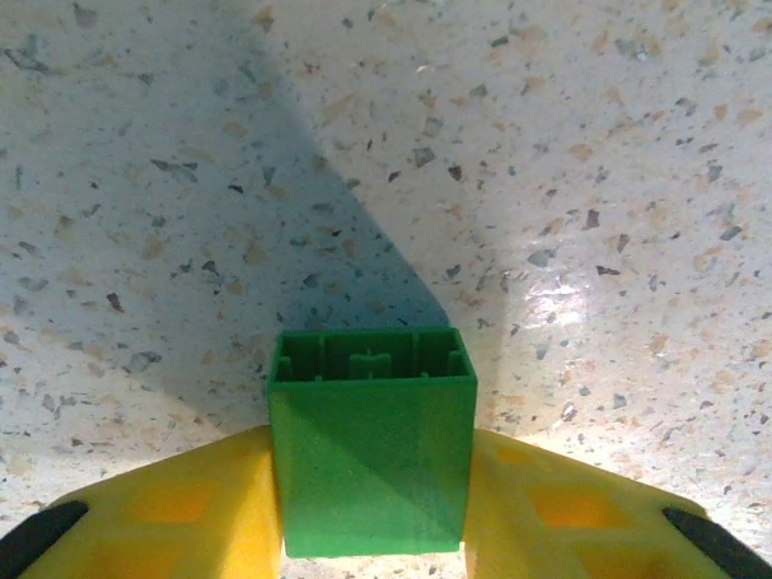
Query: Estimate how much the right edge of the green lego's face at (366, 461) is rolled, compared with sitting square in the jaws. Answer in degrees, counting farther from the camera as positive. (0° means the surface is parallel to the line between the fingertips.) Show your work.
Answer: Normal (right, down, forward): (0.07, 0.39, -0.92)
Line between the fingertips: (1.00, 0.00, 0.02)
Result: 3
